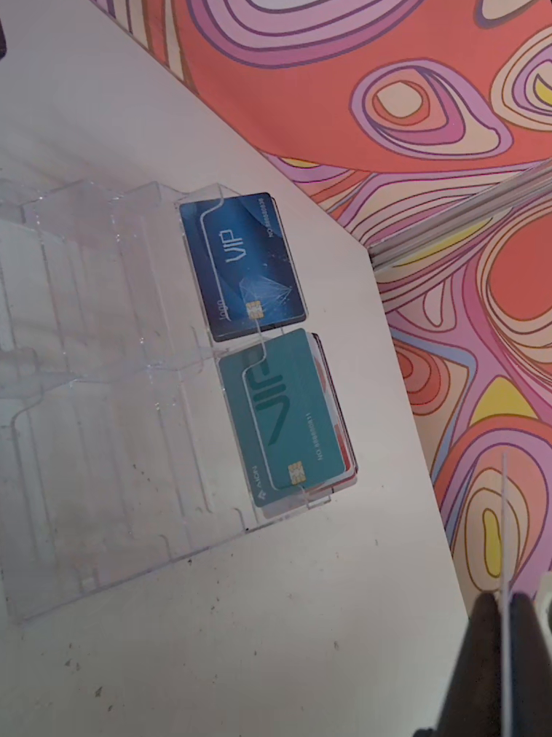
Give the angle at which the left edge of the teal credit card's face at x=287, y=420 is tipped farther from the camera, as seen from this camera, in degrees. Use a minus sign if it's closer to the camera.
22

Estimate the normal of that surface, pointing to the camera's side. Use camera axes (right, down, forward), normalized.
x=-0.40, y=-0.18, z=-0.90

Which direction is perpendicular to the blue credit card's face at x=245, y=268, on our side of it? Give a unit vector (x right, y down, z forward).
x=-0.09, y=-0.26, z=-0.96

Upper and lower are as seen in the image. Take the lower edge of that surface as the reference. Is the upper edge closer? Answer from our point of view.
No

